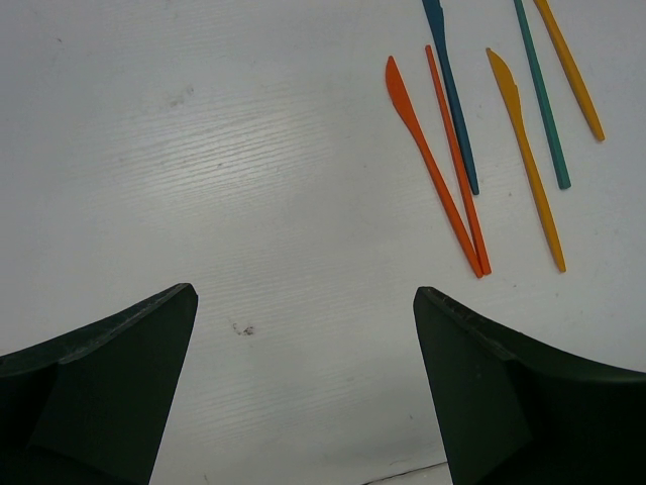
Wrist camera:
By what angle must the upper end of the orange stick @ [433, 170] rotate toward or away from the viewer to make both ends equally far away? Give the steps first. Ends: upper [383, 61]; lower [481, 277]
Axis, lower to upper (right, down, forward): (-0.41, -0.91, 0.02)
Result: turn it toward the viewer by 4 degrees
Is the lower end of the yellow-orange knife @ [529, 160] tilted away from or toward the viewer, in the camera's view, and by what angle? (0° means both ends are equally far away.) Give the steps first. Ends: lower [561, 271]; upper [494, 45]
Axis, upper to lower (right, down, forward): (0.27, 0.96, -0.03)
Result: toward by 5 degrees
